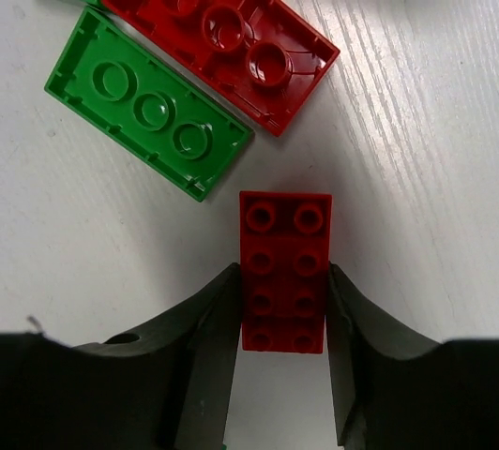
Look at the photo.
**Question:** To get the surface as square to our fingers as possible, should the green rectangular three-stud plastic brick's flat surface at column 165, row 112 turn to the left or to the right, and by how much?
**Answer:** Turn it to the right by 5 deg

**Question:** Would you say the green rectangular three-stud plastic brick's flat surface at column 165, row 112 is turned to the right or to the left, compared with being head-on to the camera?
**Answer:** To the left

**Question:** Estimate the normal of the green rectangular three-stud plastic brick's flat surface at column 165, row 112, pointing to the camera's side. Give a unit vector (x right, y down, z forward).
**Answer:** [-0.20, 0.35, -0.91]

